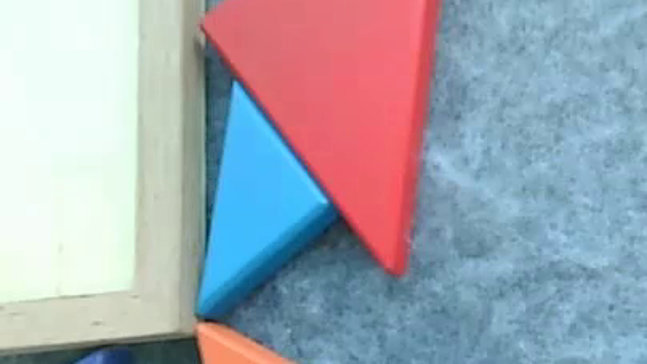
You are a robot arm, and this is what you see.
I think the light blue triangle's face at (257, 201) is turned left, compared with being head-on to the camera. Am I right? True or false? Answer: True.
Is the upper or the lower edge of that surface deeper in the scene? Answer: The upper edge.
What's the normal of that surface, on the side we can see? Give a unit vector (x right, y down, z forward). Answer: [-0.47, -0.23, -0.85]
